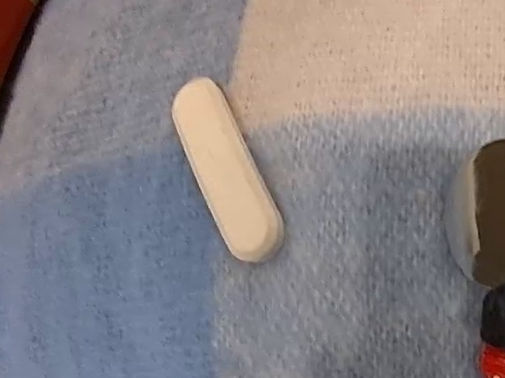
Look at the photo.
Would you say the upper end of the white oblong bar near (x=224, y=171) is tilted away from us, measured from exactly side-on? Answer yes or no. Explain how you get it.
Ends: upper (x=188, y=81); lower (x=266, y=259)
Axis, lower to upper (right, down, forward): x=-0.44, y=-0.82, z=0.37
Result: Yes.

